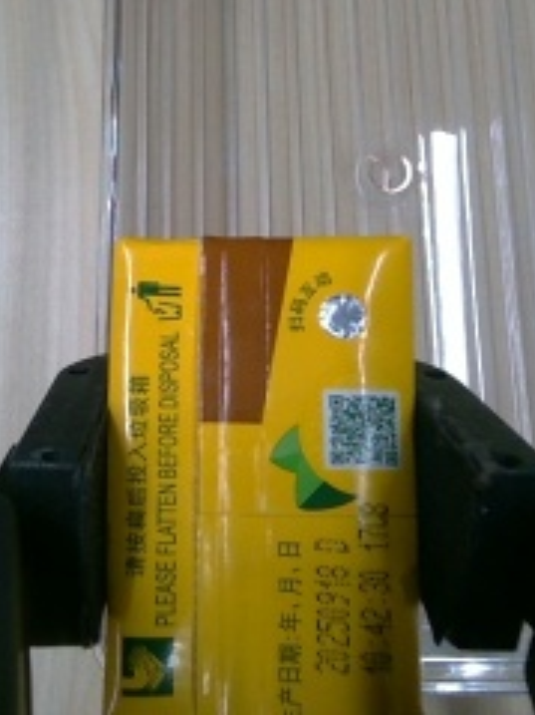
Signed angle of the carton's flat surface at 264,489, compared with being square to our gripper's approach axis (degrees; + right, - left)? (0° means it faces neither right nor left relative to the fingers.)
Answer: 1
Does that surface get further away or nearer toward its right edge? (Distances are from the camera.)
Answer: Further away
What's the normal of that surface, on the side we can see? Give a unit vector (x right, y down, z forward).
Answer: [0.15, -0.15, -0.98]
